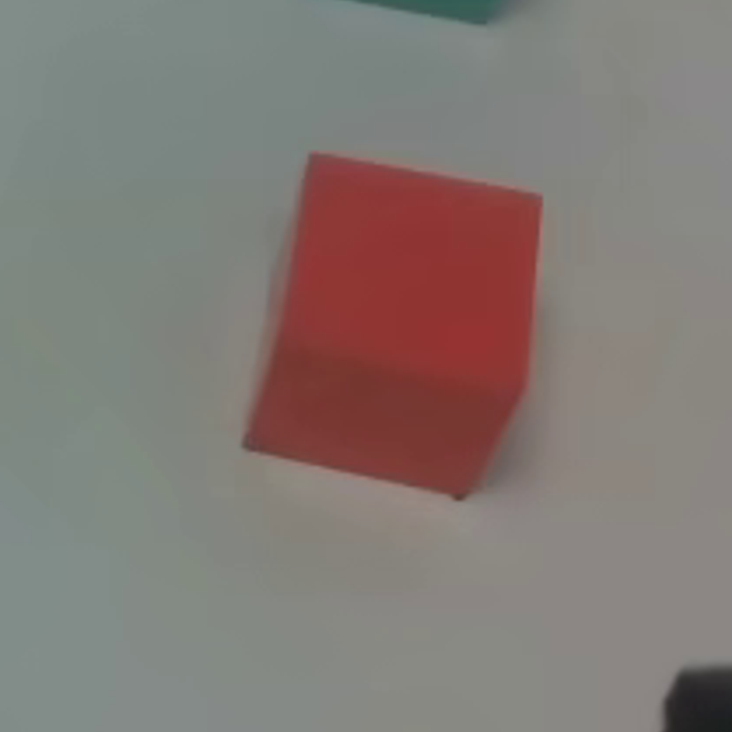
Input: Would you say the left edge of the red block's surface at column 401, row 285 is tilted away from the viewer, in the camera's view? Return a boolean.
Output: False
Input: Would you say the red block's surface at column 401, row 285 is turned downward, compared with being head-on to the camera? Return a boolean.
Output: False
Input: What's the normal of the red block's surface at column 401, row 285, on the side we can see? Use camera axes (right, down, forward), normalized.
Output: x=0.17, y=-0.50, z=-0.85
